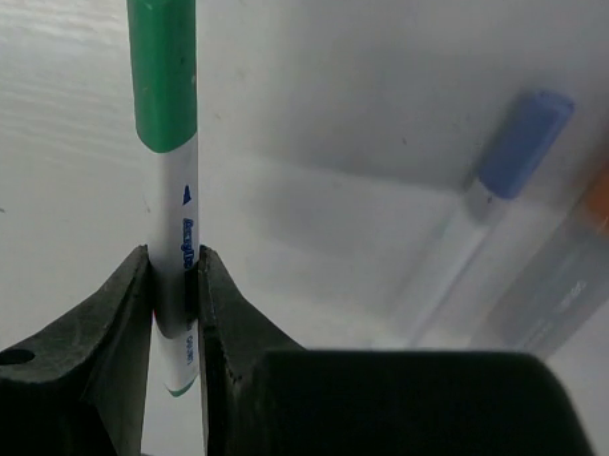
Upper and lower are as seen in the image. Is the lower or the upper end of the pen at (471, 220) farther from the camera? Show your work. Ends: upper (555, 92); lower (395, 336)
Axis, lower to upper (right, down, forward): [0.28, -0.72, -0.64]
Result: lower
